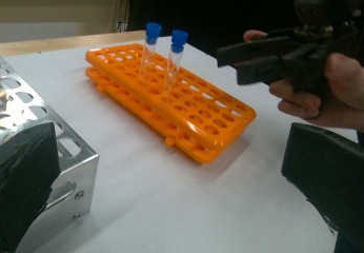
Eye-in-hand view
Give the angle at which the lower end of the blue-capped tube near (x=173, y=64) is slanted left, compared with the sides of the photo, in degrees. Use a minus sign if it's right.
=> 13
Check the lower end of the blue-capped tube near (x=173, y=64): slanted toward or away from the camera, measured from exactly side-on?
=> Away
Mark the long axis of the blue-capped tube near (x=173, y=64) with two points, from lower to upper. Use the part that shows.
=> (x=166, y=96) and (x=181, y=30)
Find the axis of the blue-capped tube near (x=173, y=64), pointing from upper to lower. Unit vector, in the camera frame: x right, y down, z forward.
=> (-0.23, 0.75, 0.62)
